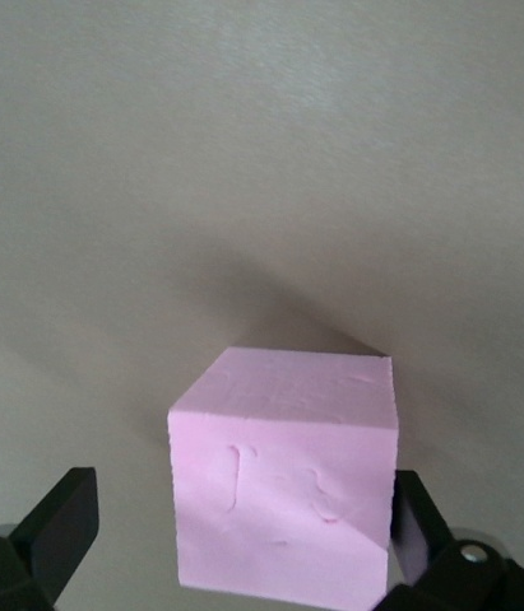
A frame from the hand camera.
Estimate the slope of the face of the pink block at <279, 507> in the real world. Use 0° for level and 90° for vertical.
4°

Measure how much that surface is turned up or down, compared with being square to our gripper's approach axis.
8° down

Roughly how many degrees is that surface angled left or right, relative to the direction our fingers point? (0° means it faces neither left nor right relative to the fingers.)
7° left

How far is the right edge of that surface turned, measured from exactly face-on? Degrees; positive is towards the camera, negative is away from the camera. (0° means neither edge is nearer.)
8

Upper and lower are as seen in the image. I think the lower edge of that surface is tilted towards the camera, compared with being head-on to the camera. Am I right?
no

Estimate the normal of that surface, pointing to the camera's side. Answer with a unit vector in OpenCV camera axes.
(-0.14, 0.21, -0.97)

